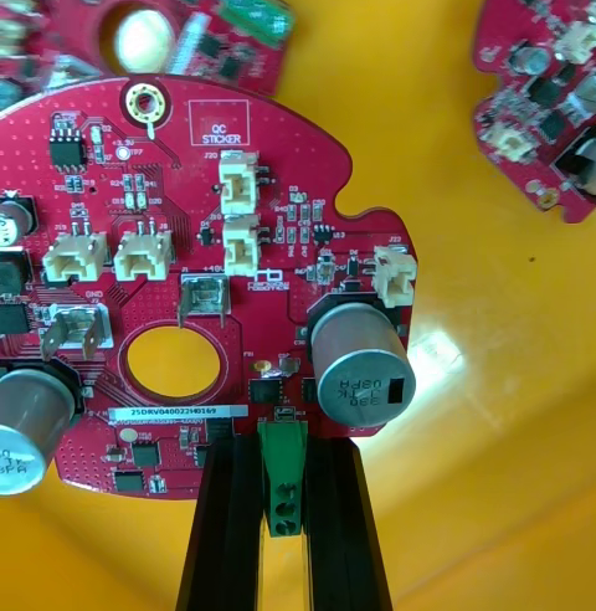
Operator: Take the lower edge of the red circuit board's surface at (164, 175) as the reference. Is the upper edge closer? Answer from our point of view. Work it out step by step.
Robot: Normal (right, down, forward): x=0.09, y=0.51, z=-0.86
Result: Yes.
